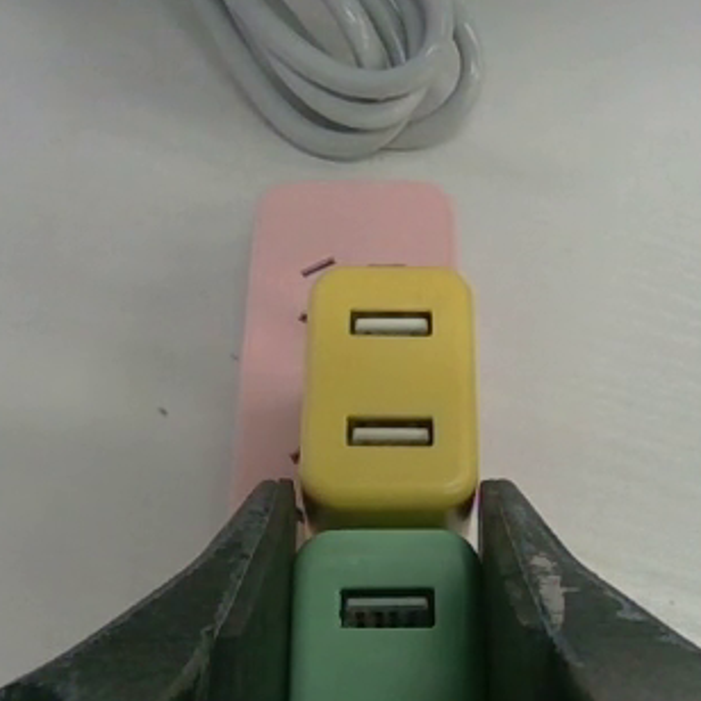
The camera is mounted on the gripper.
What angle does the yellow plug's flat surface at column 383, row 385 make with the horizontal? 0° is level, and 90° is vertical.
1 degree.

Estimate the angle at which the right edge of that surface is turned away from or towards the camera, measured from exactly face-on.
Towards the camera by 1 degree.

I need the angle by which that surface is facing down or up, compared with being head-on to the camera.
Up by 27 degrees.

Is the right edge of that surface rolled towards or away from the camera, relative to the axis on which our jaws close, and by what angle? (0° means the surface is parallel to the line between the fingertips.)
0 degrees.

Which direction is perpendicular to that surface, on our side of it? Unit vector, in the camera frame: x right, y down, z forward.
x=-0.05, y=-0.49, z=-0.87

